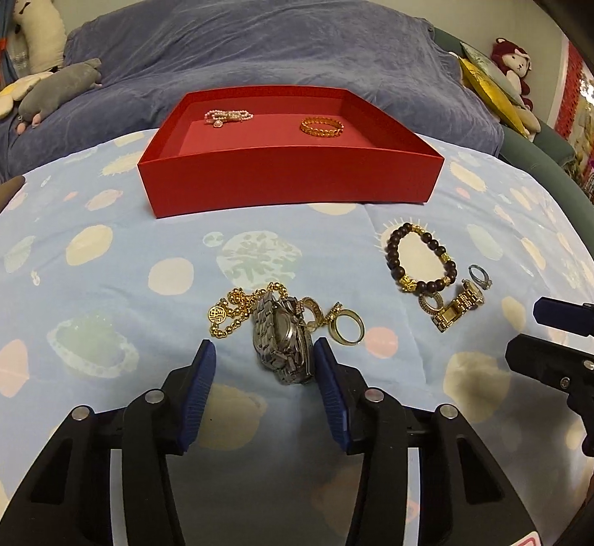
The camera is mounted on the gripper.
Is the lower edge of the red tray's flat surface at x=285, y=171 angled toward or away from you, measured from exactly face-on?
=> away
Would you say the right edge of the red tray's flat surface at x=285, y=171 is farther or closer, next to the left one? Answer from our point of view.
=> farther
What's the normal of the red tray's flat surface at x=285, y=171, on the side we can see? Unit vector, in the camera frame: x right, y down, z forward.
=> x=0.19, y=0.79, z=-0.59
